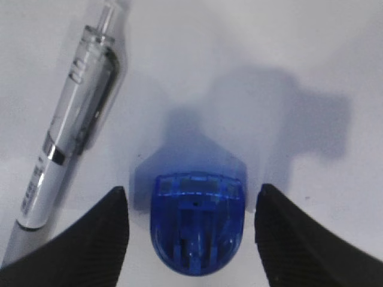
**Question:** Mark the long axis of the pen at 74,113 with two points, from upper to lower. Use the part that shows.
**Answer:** 116,3 and 28,230

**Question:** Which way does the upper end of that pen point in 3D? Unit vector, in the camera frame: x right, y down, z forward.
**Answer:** (0.43, -0.87, -0.25)

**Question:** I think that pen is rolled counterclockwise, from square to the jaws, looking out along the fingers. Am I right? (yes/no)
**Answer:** no

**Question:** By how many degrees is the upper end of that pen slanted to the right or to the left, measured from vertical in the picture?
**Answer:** to the right by 21 degrees

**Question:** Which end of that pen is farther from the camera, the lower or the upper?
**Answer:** the lower end

